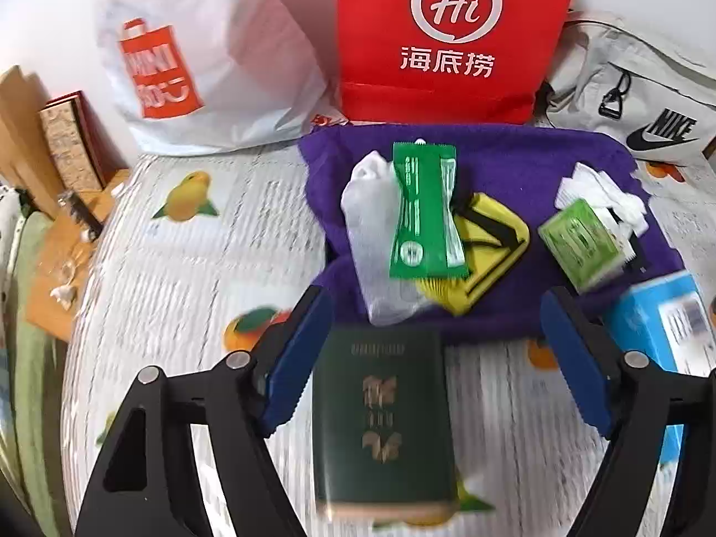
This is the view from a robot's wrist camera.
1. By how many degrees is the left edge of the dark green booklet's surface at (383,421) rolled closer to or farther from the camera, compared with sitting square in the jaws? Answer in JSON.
{"direction": "closer", "degrees": 8}
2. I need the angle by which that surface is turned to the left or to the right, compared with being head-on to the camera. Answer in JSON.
{"direction": "none", "degrees": 0}
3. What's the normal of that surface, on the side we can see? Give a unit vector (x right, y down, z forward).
(-0.05, -0.44, -0.90)
